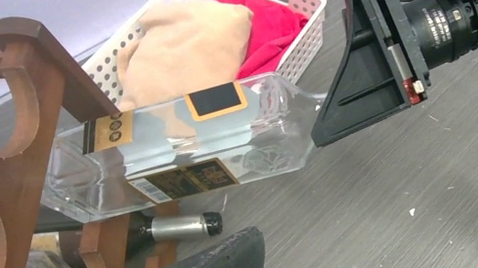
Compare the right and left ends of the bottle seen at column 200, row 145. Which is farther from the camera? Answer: left
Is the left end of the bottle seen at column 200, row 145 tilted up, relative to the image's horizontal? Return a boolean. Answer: false
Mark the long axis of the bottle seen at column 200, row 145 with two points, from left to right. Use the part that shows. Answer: column 37, row 194 and column 326, row 107
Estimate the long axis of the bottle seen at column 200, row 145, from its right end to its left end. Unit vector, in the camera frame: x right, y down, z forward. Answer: x=-0.91, y=0.31, z=0.28
